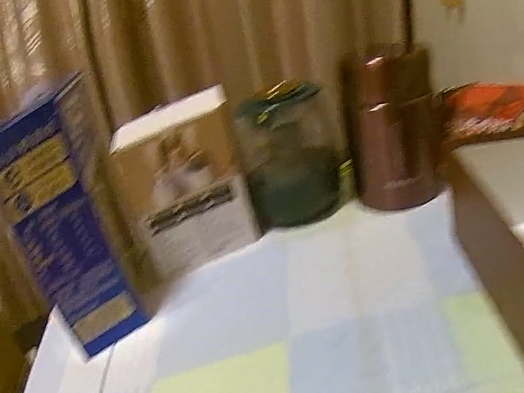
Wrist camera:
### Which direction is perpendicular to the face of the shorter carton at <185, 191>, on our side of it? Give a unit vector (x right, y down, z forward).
[0.17, 0.36, -0.92]

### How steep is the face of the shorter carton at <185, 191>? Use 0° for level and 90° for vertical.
89°.

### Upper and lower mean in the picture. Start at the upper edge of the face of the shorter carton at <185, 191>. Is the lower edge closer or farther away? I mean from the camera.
Farther away.

